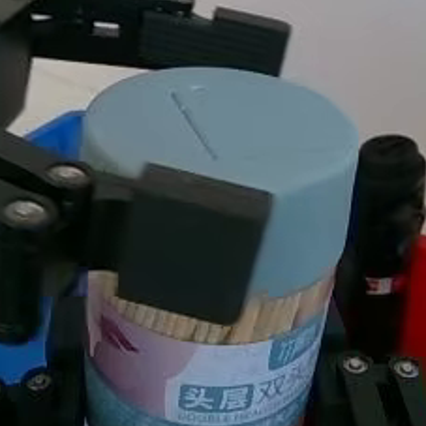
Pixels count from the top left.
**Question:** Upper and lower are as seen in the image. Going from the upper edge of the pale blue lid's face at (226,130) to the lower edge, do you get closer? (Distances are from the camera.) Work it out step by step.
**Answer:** Normal (right, down, forward): [0.11, -0.80, -0.59]
Result: yep

